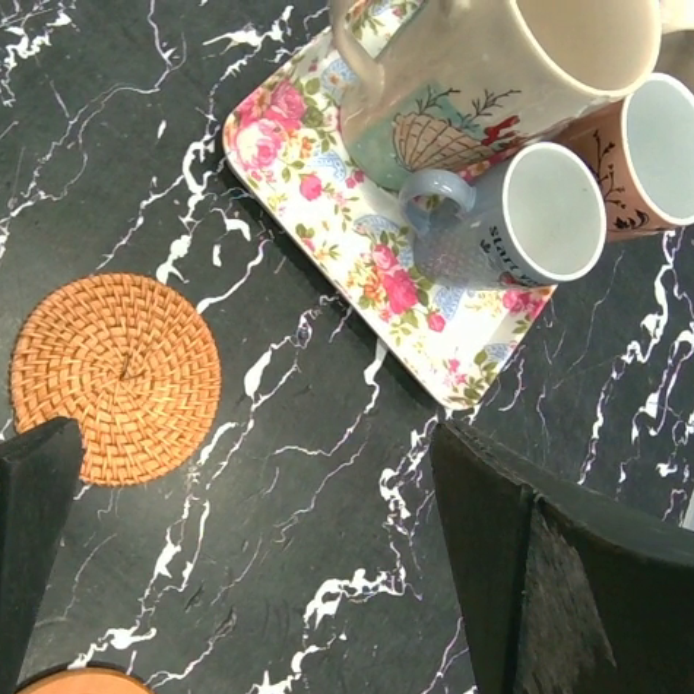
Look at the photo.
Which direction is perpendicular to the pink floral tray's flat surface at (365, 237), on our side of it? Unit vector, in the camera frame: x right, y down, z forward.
x=0.52, y=-0.11, z=-0.85
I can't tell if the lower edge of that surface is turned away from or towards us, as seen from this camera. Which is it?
towards
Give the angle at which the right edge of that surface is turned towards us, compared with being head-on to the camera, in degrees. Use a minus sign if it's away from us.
-34
